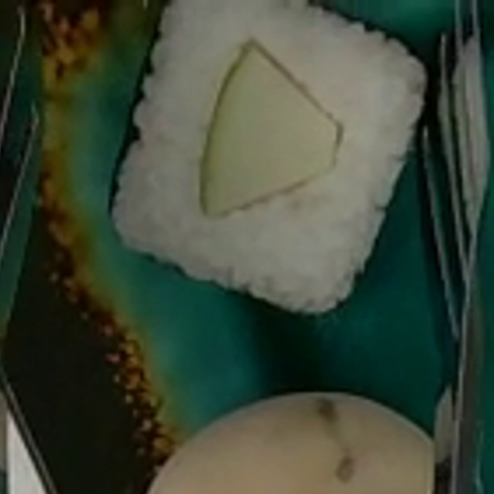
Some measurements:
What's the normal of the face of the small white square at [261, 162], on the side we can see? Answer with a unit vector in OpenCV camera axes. (-0.04, 0.08, -1.00)
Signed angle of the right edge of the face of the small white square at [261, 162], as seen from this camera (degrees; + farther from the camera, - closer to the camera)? -2
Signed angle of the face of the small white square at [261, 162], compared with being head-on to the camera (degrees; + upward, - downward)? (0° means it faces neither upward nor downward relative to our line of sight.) -1
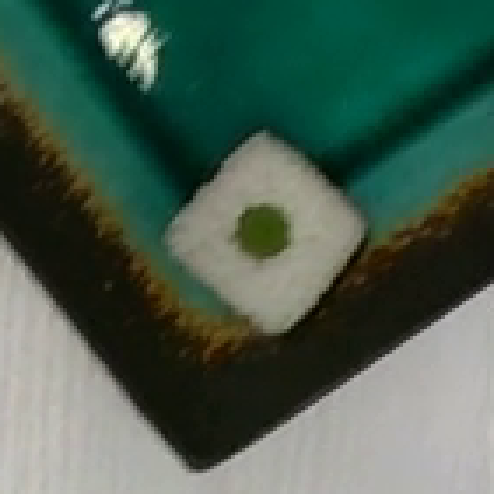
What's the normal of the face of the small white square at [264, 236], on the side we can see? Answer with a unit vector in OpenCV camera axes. (-0.13, -0.07, -0.99)
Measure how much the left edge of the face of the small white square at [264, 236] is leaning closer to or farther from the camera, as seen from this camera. Farther from the camera by 7 degrees.
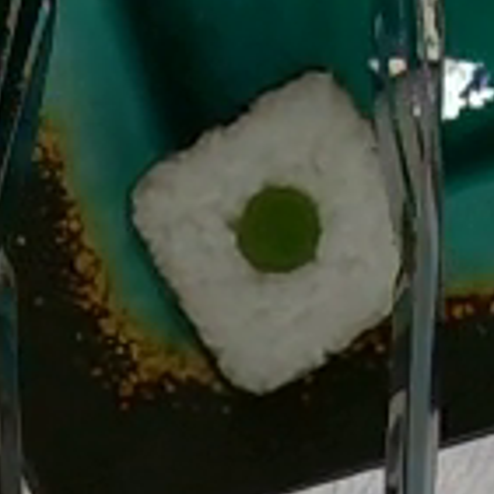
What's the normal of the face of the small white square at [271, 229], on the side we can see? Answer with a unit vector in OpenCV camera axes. (0.06, -0.11, -0.99)
